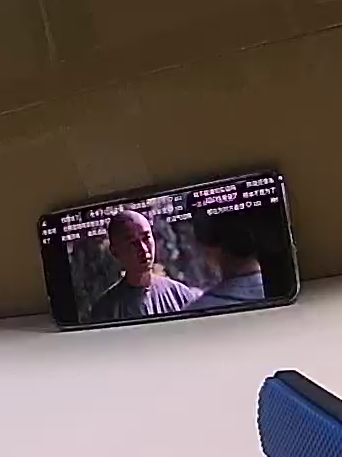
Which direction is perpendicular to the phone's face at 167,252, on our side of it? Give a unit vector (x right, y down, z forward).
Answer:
(-0.35, 0.03, -0.94)
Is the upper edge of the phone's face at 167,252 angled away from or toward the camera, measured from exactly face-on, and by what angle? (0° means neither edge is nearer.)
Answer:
3 deg toward the camera
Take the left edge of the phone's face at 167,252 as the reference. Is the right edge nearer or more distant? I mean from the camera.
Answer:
nearer
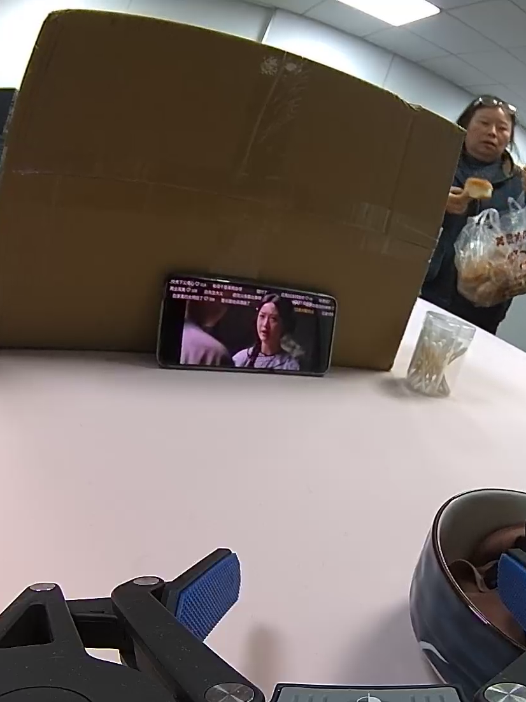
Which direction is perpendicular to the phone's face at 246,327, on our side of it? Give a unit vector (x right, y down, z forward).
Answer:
(0.39, 0.05, -0.92)
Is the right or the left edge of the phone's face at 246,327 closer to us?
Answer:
the left edge
